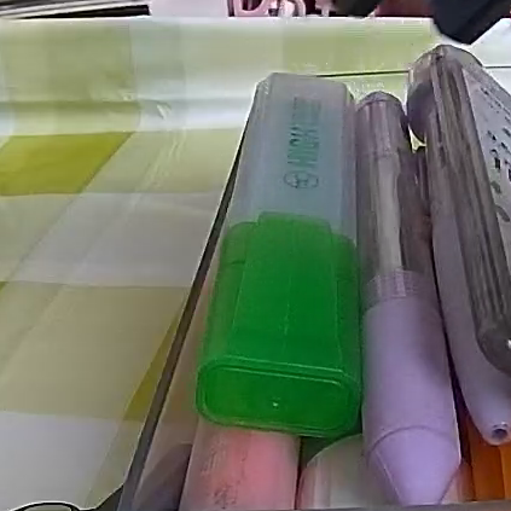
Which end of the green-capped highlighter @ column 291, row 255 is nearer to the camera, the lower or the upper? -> The lower end.
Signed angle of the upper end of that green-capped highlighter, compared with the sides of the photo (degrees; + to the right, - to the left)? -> 5
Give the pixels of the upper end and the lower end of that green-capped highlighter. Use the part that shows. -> column 308, row 77 and column 277, row 434
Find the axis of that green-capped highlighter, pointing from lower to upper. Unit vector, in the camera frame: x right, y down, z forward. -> x=0.08, y=-0.52, z=0.85
